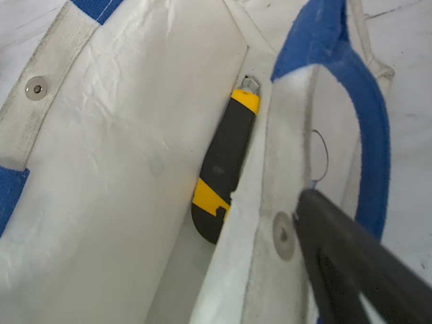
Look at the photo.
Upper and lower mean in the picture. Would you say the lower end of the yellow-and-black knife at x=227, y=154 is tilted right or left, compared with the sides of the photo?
left
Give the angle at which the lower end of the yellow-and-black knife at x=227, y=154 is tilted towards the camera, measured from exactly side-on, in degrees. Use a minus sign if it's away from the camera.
8
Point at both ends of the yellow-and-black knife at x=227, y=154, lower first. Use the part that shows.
x=199, y=236 and x=252, y=80
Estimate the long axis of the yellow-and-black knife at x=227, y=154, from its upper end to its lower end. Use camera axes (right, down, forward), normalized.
x=-0.39, y=0.92, z=-0.10
